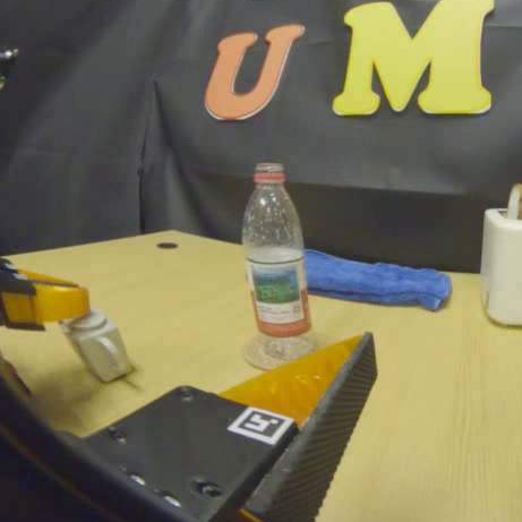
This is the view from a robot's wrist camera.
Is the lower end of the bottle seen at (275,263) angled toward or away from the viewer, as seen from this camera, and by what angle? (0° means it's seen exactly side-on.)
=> away by 11 deg
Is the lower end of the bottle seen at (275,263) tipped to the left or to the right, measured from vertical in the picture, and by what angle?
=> right by 7 deg
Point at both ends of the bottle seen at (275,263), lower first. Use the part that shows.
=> (294,361) and (269,163)
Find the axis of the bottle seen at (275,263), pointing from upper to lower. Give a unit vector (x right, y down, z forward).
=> x=0.08, y=0.98, z=0.17
